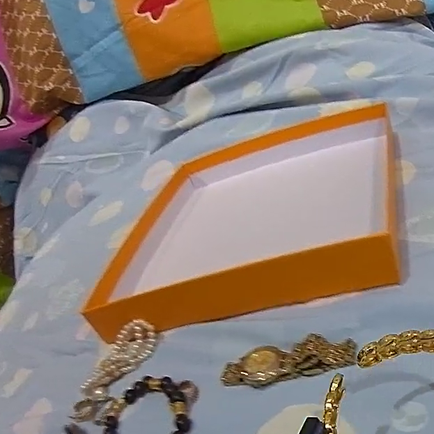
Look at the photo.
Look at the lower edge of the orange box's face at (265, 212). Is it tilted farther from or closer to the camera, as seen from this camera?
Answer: closer
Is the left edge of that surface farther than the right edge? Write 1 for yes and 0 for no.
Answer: 1
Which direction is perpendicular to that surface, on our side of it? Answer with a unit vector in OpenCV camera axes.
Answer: [-0.45, -0.80, -0.40]
